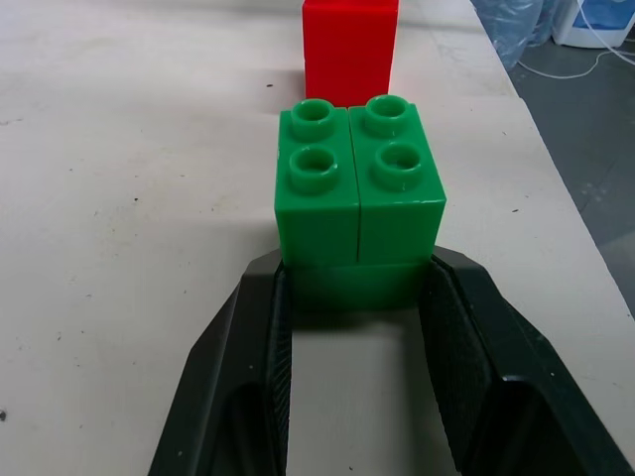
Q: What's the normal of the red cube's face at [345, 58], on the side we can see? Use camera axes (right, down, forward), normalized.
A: (-0.12, 0.77, -0.63)
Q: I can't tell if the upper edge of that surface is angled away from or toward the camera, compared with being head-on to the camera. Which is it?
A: Toward the camera.
